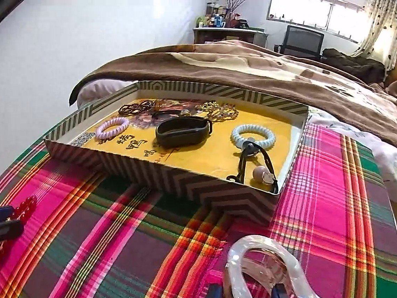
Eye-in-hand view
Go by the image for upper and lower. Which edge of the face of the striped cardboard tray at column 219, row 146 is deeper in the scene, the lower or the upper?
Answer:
upper
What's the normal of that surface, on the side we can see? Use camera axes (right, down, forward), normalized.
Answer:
[-0.02, -0.84, -0.54]
